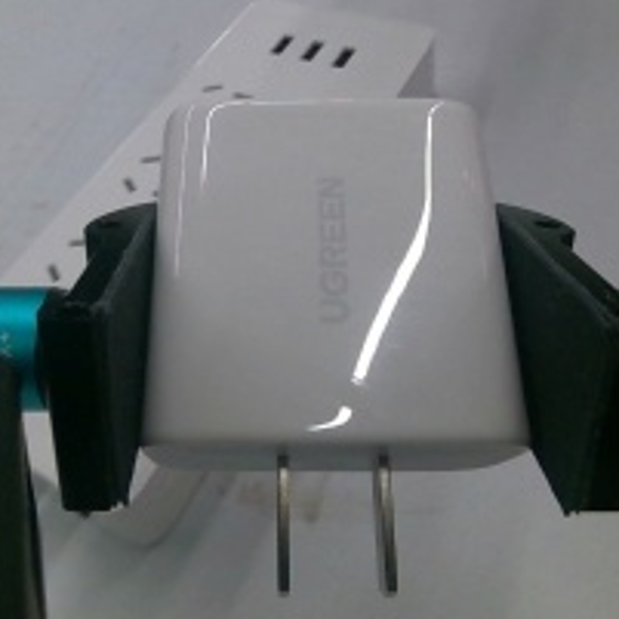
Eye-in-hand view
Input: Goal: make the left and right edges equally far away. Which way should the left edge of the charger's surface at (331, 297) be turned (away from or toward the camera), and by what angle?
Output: Turn it away from the camera by 3°.
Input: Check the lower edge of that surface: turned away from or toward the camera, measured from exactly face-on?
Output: Toward.
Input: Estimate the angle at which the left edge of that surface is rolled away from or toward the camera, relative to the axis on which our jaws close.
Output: Away by 3°.
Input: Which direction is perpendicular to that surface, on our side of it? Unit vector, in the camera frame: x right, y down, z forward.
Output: x=0.02, y=-0.32, z=-0.95
